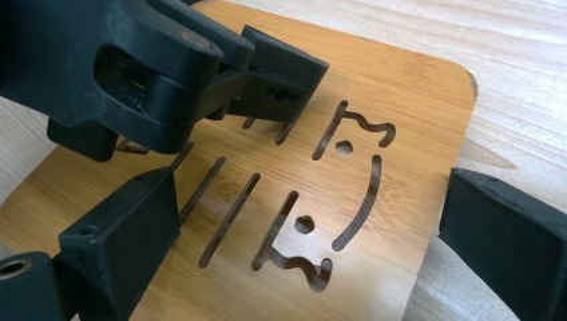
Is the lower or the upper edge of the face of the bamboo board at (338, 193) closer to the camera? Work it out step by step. Normal (right, down, forward): (-0.15, -0.41, -0.90)
Result: the lower edge
